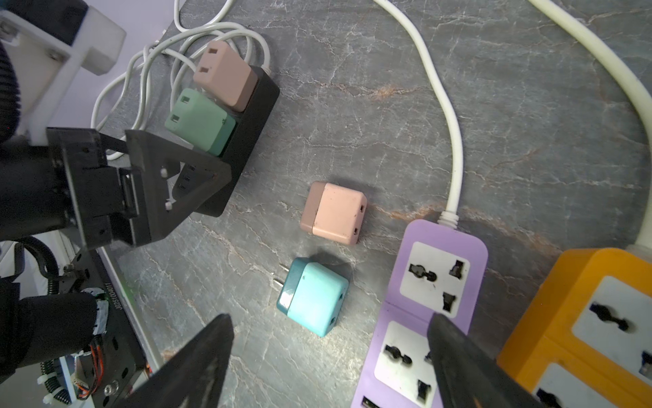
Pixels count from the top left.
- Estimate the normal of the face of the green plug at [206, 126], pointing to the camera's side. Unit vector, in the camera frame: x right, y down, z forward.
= [0.80, 0.38, -0.46]
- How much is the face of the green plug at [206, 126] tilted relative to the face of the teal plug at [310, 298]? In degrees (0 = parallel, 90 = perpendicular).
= 85 degrees
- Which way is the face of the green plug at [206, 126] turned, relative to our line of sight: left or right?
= right
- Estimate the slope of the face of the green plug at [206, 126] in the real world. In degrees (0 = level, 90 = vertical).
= 87 degrees
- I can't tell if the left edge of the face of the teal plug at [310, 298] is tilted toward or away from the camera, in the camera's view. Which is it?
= away
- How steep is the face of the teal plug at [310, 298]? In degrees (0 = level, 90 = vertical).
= 2 degrees
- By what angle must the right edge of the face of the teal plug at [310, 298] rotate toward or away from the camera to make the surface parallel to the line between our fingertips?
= turn it away from the camera by 19 degrees
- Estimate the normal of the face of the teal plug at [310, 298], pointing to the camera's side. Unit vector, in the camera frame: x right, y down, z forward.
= [-0.33, -0.21, -0.92]
